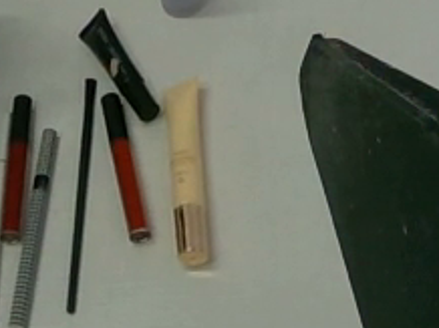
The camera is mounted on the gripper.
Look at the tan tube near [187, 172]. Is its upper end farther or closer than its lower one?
Farther
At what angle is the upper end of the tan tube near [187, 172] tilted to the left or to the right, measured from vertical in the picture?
To the left by 4°
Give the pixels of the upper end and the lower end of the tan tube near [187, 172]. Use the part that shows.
[181, 81] and [194, 268]
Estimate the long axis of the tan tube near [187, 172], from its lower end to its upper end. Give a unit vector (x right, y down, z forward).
(-0.07, -0.84, 0.54)
